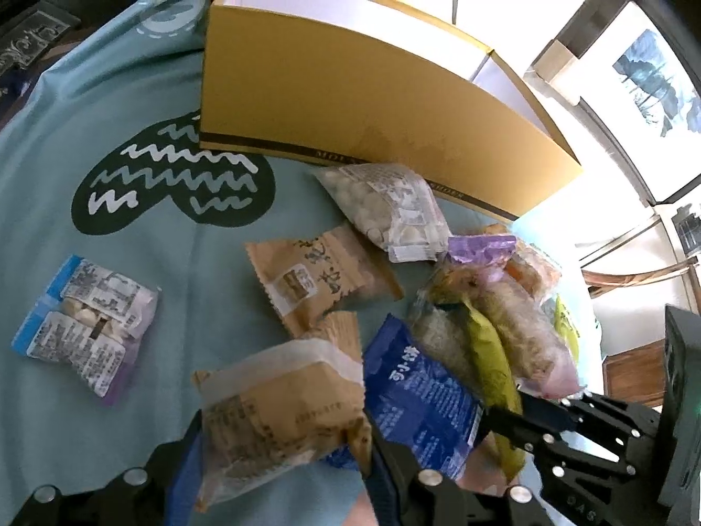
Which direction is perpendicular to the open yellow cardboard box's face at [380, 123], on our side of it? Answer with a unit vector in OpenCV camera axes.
(0.06, 0.89, -0.46)

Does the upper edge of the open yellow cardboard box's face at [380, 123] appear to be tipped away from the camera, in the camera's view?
No.

